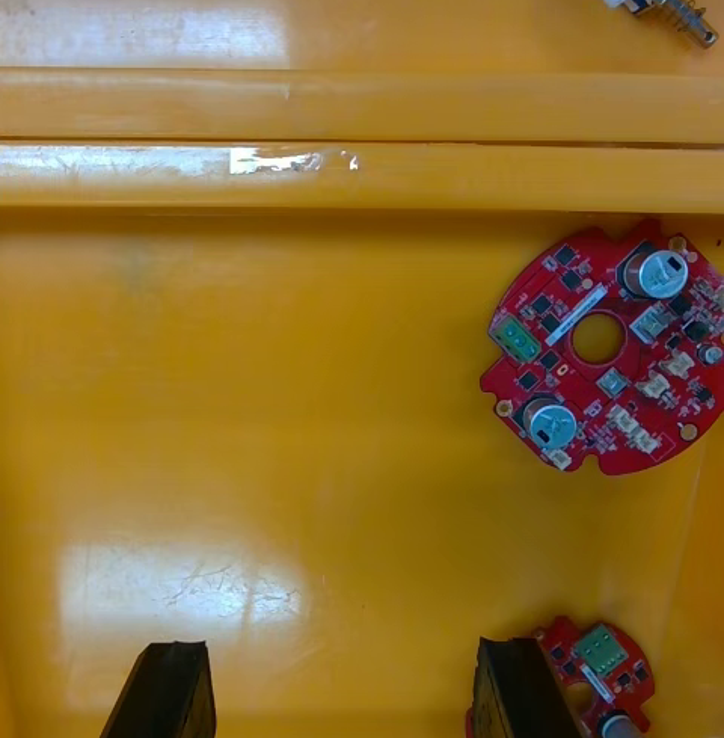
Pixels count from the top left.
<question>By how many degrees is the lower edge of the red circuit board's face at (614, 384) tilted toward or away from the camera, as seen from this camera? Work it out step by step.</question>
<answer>Normal (right, down, forward): [-0.06, 0.15, -0.99]
Result: away by 11°</answer>
